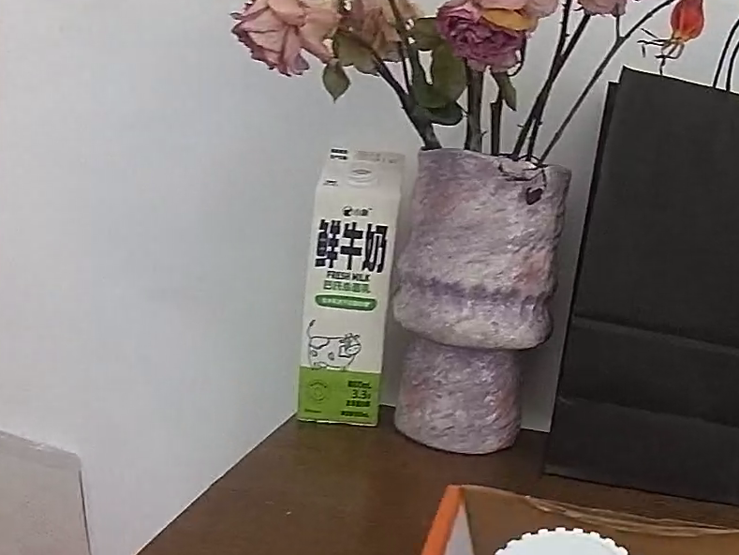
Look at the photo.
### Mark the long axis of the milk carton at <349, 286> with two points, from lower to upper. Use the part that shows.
<340, 423> and <365, 150>

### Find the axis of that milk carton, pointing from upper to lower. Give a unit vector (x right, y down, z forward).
(-0.09, 0.99, 0.13)

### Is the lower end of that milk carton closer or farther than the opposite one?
Farther.

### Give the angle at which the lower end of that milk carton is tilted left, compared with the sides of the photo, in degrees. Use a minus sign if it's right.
5

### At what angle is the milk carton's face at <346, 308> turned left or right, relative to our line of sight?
Left by 6°.

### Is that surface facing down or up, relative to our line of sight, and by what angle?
Down by 10°.

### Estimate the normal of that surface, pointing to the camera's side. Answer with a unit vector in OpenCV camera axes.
(-0.07, 0.13, -0.99)

